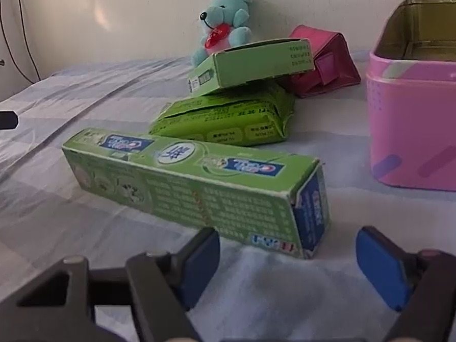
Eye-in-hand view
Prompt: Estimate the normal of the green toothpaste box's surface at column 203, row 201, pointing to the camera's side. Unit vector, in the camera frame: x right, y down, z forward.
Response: [-0.57, 0.55, -0.61]

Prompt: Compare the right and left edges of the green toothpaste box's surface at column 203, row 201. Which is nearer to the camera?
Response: right

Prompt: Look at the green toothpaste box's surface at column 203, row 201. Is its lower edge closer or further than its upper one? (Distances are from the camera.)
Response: further

